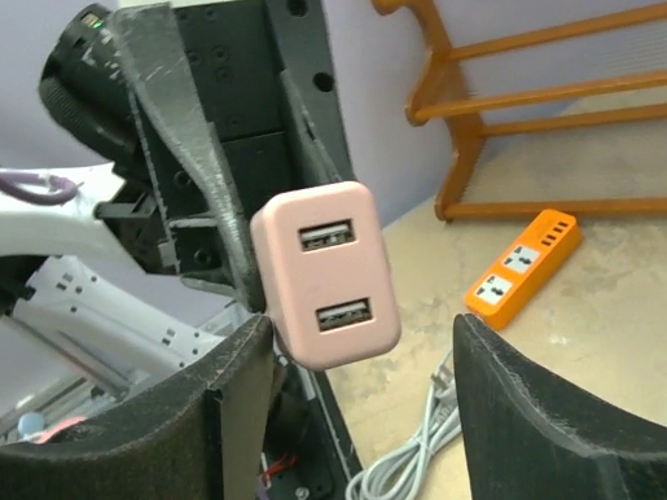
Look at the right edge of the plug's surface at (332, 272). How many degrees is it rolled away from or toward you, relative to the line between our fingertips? Away from me by 12°
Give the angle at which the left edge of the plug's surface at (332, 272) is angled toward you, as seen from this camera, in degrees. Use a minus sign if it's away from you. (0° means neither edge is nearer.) 9
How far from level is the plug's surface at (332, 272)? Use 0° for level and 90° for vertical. 60°
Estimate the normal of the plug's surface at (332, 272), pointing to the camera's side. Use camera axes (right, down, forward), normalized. [0.15, 0.01, -0.99]
